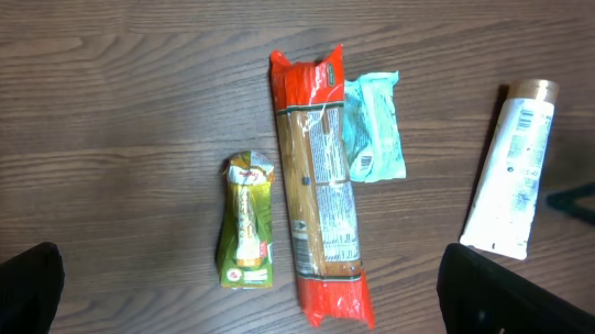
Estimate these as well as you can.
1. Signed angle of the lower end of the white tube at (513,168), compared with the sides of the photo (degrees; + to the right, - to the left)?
-13
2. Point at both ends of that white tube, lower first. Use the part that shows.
(492,254) and (534,79)
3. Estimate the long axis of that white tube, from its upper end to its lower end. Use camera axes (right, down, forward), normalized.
(-0.21, 0.97, 0.09)
